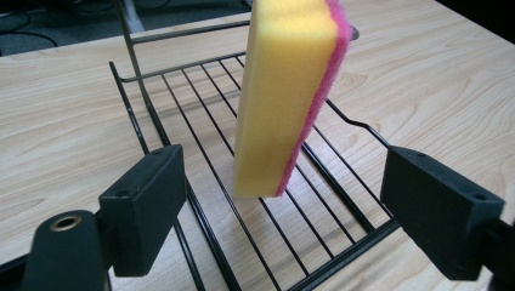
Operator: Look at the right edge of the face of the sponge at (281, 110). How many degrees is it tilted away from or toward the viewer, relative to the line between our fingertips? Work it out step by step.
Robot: Normal (right, down, forward): x=-0.09, y=0.77, z=-0.63
Line between the fingertips: x=1.00, y=0.00, z=0.00
Result: 5° toward.
